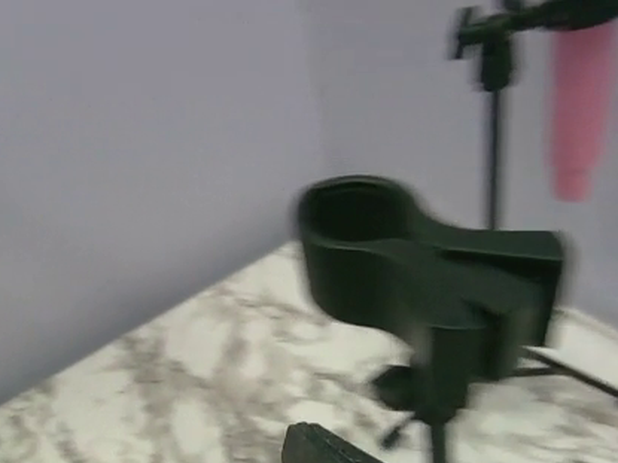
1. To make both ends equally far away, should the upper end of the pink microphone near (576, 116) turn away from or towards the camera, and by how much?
turn it away from the camera by 33 deg
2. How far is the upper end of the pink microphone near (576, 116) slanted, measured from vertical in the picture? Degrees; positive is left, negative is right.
-1
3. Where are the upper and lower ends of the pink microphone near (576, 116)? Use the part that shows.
(579, 25) and (574, 201)
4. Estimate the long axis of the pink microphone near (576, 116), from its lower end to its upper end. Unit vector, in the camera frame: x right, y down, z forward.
x=-0.29, y=-0.75, z=-0.59
